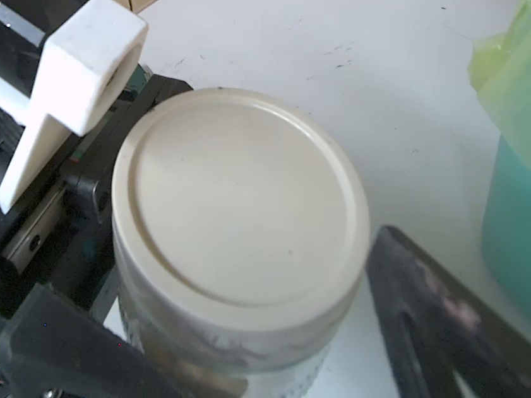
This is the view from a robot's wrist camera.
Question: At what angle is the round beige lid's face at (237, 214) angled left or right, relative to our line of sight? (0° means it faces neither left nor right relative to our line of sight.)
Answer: 8° right

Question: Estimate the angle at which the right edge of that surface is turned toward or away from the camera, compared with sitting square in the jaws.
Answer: 1° toward

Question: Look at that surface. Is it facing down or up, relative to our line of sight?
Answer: up

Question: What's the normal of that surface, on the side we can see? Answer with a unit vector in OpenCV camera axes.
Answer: x=0.18, y=-0.48, z=-0.86

